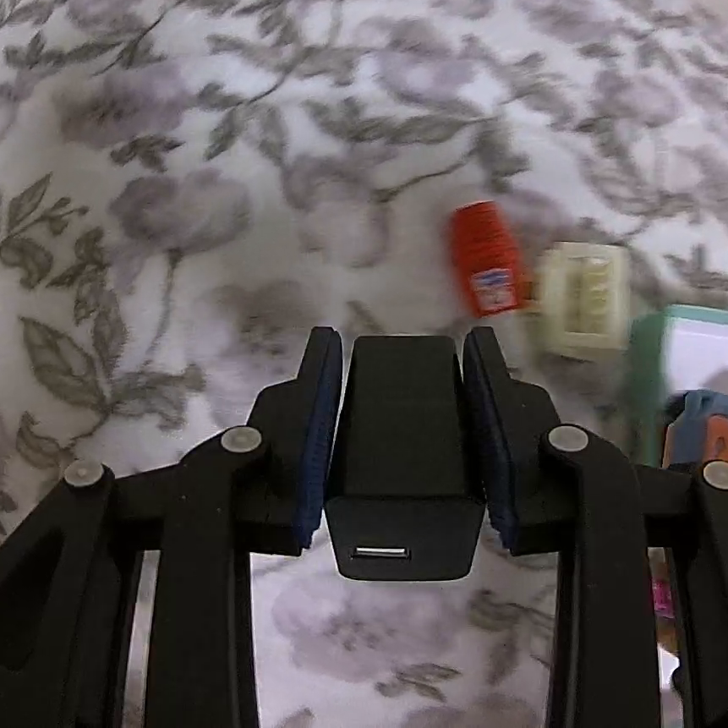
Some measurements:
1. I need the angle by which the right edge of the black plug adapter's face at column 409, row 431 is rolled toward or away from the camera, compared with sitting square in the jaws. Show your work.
Normal (right, down, forward): (-0.03, -0.63, -0.78)
Line between the fingertips: (1.00, 0.01, -0.05)
Result: 0 degrees.
